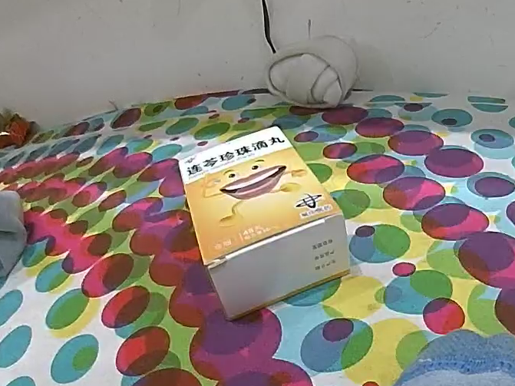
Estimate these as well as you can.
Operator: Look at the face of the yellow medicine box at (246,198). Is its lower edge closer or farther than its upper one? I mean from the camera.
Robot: closer
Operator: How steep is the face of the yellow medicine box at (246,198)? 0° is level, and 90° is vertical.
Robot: 1°
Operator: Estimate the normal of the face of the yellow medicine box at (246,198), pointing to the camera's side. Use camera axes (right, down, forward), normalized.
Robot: (-0.23, -0.82, -0.53)
